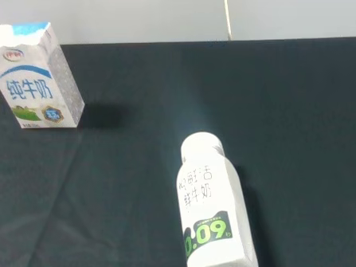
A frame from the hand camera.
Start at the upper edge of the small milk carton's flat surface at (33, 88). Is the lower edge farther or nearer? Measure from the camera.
farther
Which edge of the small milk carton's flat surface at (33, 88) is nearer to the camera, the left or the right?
right
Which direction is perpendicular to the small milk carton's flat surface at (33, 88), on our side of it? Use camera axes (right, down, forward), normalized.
(-0.14, 0.64, -0.75)
